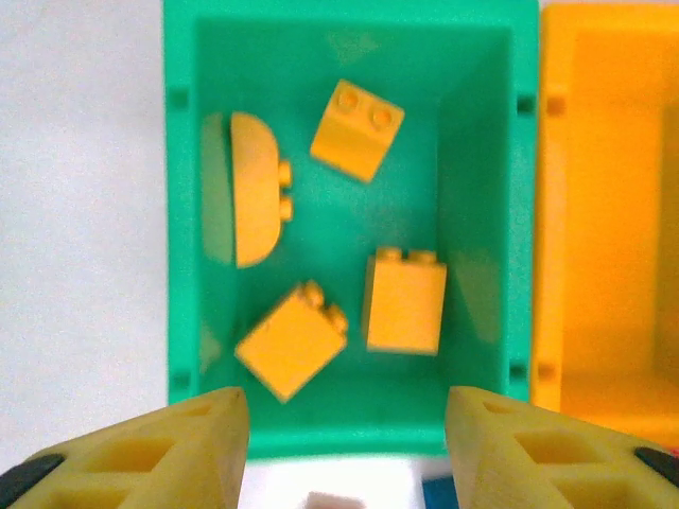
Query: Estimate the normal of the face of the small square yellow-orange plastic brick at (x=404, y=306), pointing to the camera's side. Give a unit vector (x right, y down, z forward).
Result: [0.04, 0.05, -1.00]
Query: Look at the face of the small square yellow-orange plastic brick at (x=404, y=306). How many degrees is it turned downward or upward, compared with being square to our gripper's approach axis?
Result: upward by 23°
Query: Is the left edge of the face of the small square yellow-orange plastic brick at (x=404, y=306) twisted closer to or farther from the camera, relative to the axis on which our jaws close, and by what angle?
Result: closer to the camera by 3°
